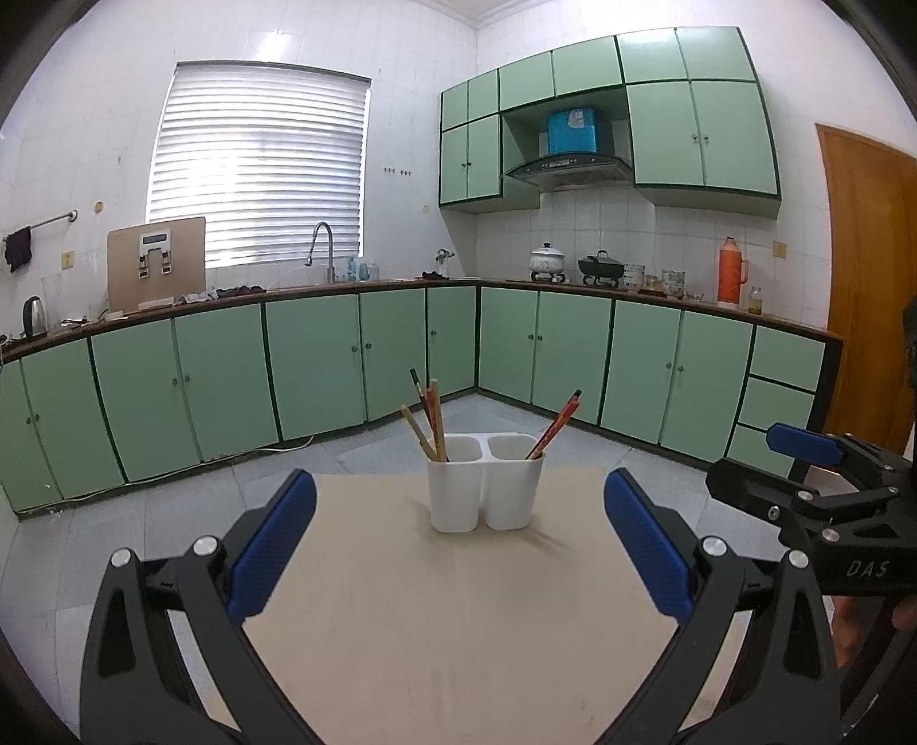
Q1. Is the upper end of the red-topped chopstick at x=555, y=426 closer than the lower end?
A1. Yes.

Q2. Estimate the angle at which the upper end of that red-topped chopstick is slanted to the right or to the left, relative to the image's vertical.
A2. 38 degrees right.

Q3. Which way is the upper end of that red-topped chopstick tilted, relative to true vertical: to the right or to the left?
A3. Right.

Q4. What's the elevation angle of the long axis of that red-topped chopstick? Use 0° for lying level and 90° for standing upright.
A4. 61 degrees.

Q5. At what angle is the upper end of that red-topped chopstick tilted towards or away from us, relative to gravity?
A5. 14 degrees towards.

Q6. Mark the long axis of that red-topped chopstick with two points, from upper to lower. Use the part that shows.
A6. x=582, y=391 and x=528, y=460

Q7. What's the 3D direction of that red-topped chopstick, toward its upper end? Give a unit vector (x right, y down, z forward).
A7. [0.37, -0.75, -0.55]

